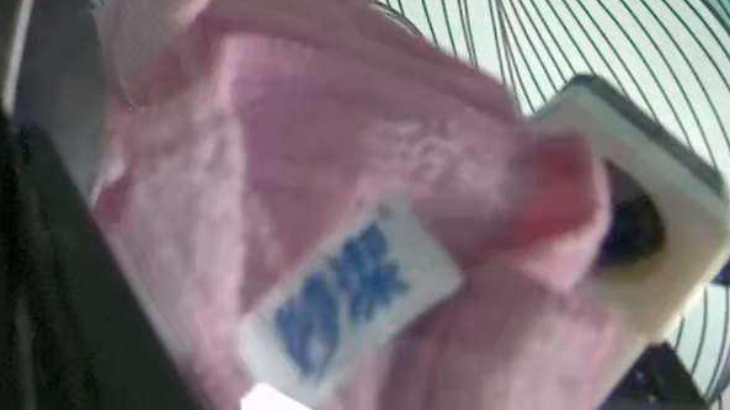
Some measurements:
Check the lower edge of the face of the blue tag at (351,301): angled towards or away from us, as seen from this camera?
away
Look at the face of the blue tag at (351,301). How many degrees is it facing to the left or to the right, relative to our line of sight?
right by 25°
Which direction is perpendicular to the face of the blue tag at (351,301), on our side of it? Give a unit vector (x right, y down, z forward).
[0.44, 0.12, -0.89]
